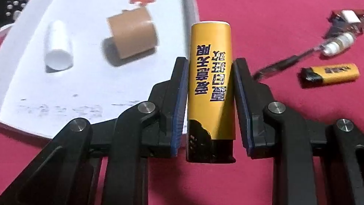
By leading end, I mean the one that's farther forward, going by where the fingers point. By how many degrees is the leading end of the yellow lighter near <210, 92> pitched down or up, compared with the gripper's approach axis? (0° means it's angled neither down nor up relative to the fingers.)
43 degrees up
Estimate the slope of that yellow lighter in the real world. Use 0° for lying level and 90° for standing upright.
20 degrees
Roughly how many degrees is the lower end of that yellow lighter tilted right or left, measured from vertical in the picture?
0 degrees
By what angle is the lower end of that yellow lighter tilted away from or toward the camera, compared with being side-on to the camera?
12 degrees toward the camera
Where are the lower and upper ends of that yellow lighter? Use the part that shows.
<210, 163> and <210, 21>
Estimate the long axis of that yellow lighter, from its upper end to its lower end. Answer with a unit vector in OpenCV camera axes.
[-0.05, 0.99, -0.15]
